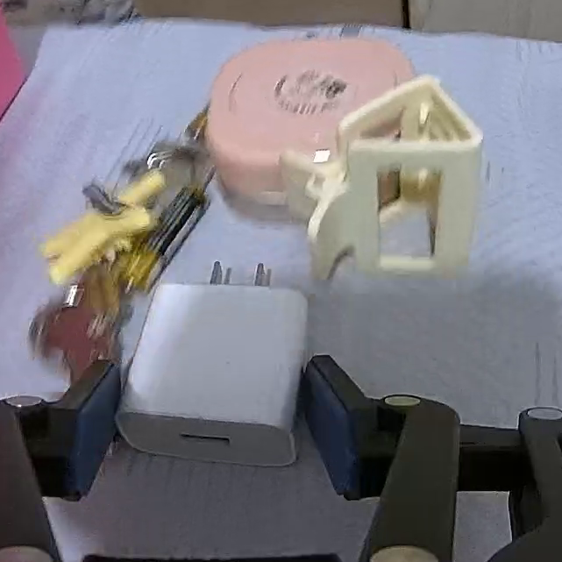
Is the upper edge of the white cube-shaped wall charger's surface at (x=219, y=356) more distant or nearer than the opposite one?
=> More distant.
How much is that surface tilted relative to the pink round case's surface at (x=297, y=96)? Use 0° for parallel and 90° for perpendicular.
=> 11 degrees.
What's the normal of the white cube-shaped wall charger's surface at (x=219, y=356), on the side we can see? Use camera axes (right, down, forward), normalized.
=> x=-0.05, y=-0.61, z=-0.79
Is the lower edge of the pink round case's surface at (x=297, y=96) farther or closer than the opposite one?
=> Closer.
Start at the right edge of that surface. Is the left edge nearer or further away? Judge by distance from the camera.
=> Further away.
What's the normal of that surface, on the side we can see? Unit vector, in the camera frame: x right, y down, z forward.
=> x=-0.22, y=-0.52, z=-0.82
